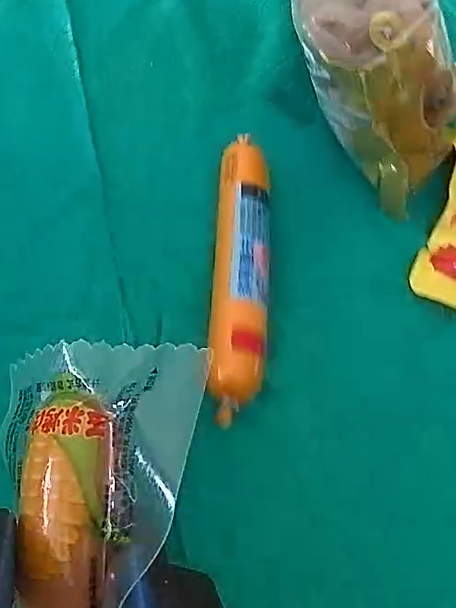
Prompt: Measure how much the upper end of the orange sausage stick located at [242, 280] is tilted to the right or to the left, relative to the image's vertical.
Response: Right by 2 degrees

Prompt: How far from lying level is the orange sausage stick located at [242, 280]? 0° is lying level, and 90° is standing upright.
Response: 0 degrees

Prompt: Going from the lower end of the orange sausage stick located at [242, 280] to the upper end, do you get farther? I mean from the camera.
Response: Yep

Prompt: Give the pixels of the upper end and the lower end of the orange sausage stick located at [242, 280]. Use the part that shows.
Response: [242, 135] and [234, 425]

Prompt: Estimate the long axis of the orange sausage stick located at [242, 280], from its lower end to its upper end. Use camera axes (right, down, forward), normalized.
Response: [0.05, -0.88, 0.47]

